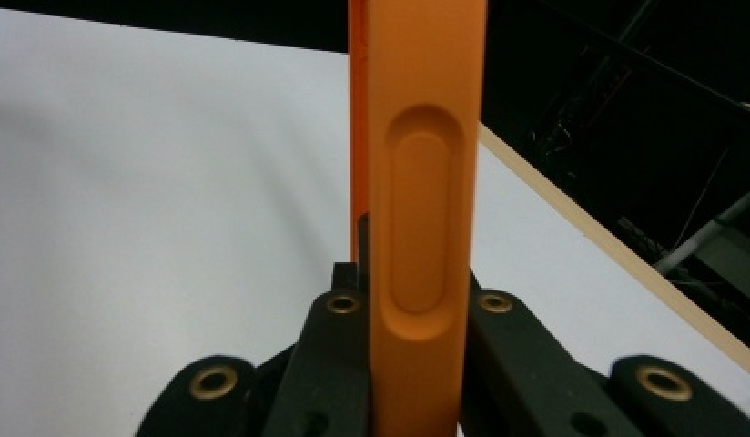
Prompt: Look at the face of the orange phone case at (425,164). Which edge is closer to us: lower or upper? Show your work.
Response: Normal (right, down, forward): [0.00, 0.34, -0.94]
Result: upper

